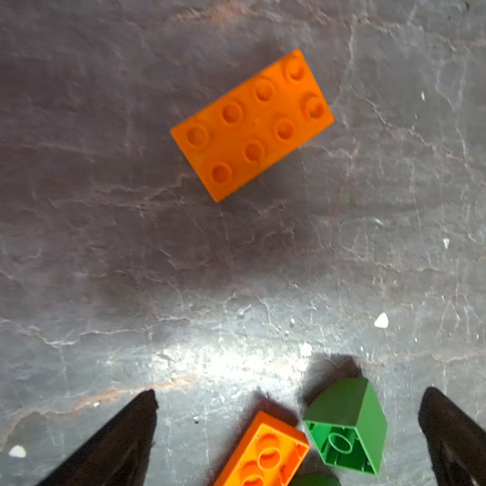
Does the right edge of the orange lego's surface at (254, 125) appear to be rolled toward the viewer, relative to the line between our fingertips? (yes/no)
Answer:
No
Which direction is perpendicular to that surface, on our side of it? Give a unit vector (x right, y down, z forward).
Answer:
(0.06, 0.10, -0.99)
